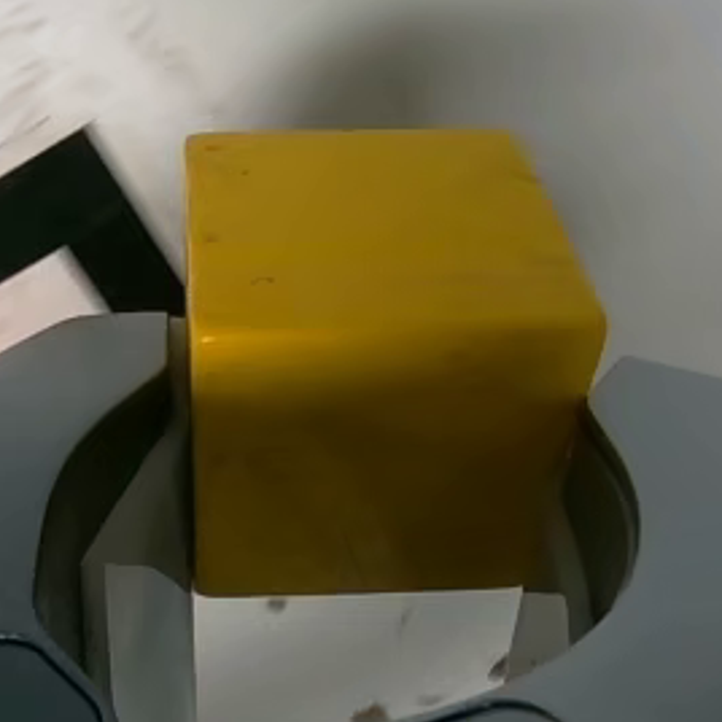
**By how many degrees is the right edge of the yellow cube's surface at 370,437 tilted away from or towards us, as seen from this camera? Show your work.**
Normal (right, down, forward): (0.10, 0.52, -0.85)
Result: 8° away from us

